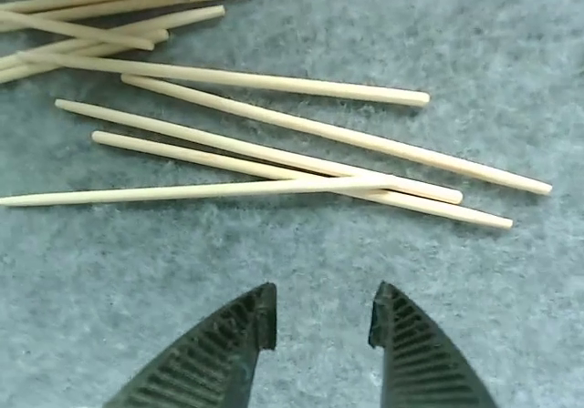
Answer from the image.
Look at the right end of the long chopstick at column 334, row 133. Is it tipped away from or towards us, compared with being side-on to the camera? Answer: towards us
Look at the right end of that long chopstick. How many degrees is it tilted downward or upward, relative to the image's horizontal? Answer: downward by 15°
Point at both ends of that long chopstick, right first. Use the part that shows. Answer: column 550, row 189 and column 122, row 76
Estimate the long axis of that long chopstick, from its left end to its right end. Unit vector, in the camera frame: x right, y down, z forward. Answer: [0.94, 0.28, -0.20]
